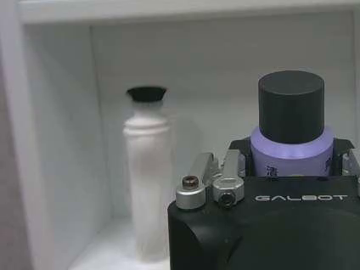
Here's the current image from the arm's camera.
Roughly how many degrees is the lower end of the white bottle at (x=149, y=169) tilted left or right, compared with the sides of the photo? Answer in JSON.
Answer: {"direction": "right", "degrees": 1}
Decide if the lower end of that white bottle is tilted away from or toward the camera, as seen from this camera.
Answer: Away
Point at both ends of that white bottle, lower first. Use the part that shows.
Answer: (x=150, y=261) and (x=148, y=86)
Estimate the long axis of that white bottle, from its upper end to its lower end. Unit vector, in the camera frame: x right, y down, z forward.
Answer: x=0.03, y=0.97, z=0.23
